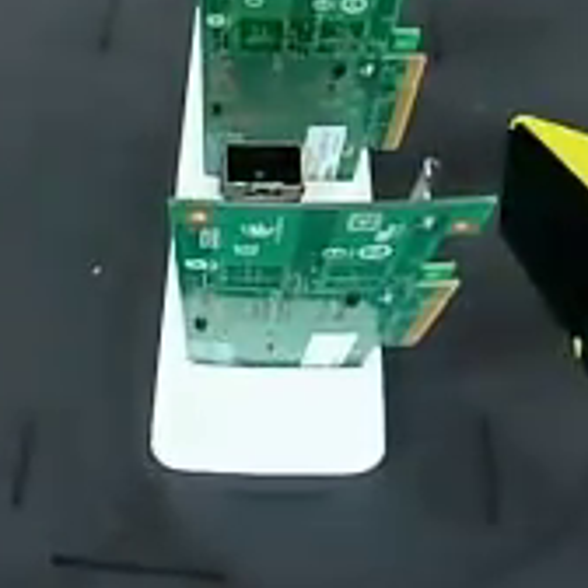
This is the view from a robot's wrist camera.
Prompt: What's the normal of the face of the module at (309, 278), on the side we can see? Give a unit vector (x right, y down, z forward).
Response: [-0.01, 0.93, -0.37]

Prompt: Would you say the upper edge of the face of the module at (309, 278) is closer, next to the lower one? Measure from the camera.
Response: Yes

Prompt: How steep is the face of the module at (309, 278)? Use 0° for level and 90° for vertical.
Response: 90 degrees

